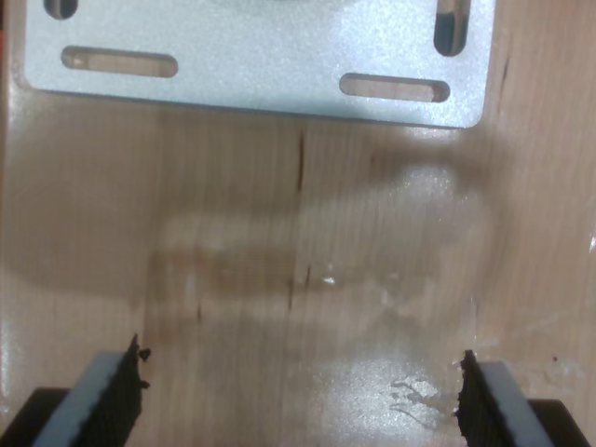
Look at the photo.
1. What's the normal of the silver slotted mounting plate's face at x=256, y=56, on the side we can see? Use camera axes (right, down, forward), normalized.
[0.04, 0.19, -0.98]
